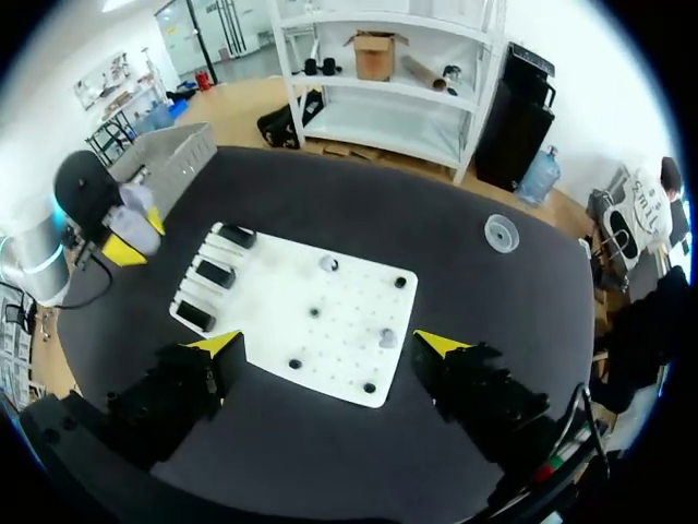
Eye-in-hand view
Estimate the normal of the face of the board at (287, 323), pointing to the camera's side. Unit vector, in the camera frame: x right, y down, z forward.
x=-0.02, y=-0.44, z=-0.90
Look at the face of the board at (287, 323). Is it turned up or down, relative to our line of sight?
Up
